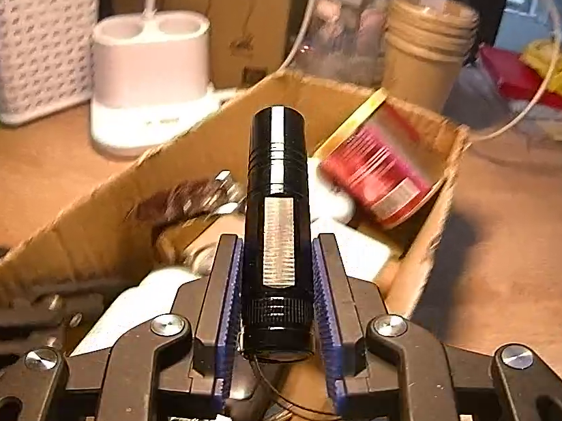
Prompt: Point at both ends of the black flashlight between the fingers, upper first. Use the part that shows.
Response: (278, 105) and (279, 362)

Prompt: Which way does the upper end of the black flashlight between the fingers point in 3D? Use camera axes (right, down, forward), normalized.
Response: x=-0.01, y=-0.85, z=0.53

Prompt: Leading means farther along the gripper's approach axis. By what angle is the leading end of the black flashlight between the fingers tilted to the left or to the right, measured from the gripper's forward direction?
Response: 0°

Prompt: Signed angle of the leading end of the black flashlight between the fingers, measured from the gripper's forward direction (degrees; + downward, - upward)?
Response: -33

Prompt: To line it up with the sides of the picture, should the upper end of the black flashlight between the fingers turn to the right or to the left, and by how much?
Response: 0°

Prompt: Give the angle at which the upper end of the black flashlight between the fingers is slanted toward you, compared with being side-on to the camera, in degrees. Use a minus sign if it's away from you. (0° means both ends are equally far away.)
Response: -32

